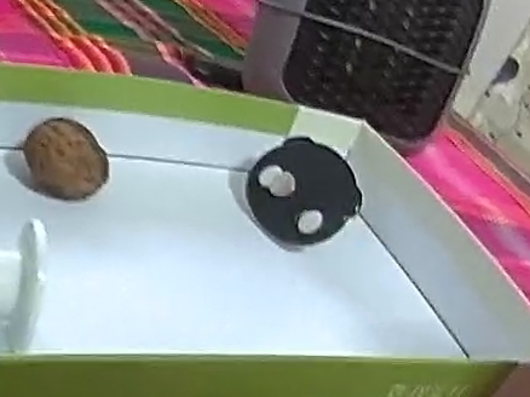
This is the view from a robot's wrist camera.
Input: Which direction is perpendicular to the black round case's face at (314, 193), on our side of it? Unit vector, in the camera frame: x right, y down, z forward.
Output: [-0.31, -0.41, -0.86]
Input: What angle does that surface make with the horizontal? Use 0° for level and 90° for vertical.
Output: 54 degrees
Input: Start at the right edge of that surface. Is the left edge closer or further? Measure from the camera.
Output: further
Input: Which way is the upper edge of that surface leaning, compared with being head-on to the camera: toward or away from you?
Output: away from me
